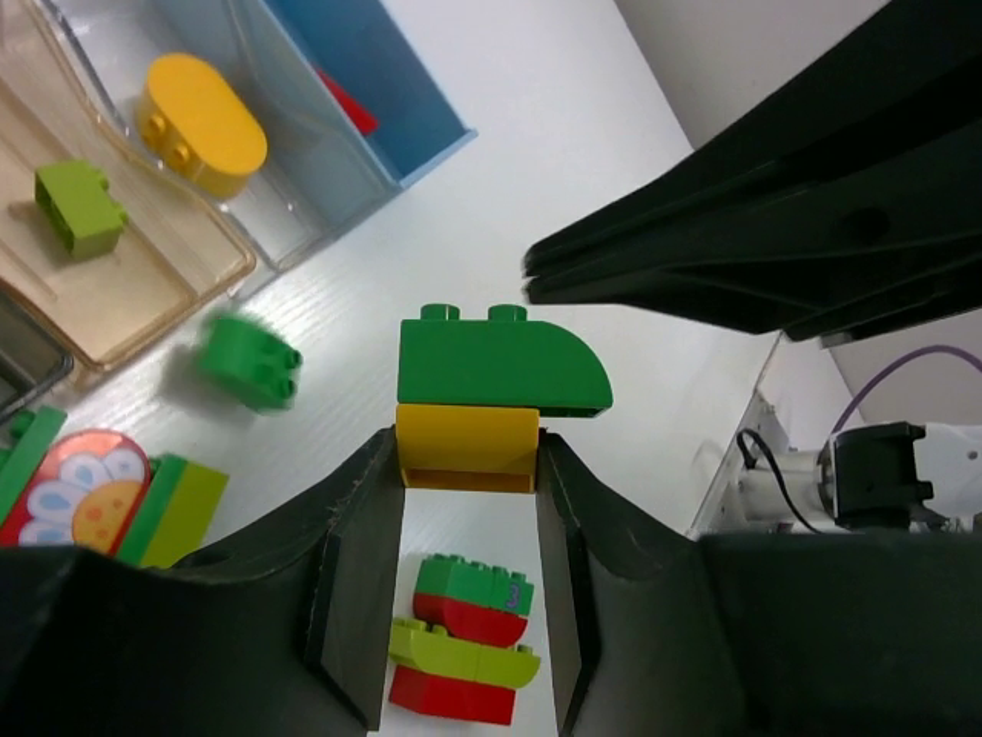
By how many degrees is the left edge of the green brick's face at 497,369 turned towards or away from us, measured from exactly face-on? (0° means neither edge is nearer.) Away from us by 2°.
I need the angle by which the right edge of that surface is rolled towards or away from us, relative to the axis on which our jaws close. Towards us by 3°.
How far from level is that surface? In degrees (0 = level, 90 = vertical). 42°.
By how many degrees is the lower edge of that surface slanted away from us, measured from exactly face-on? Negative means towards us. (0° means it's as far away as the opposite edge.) -11
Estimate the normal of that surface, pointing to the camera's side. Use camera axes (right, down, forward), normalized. [-0.05, -0.19, -0.98]
